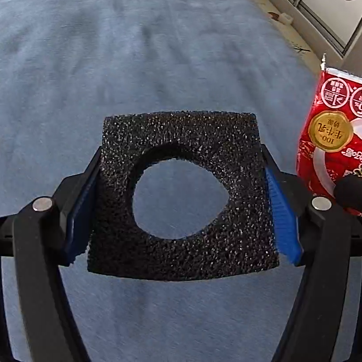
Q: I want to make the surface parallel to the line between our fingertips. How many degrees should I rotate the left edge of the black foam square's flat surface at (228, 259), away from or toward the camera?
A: Turn it 3° away from the camera.
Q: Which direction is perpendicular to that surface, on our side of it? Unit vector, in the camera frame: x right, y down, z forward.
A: [0.06, -0.34, -0.94]
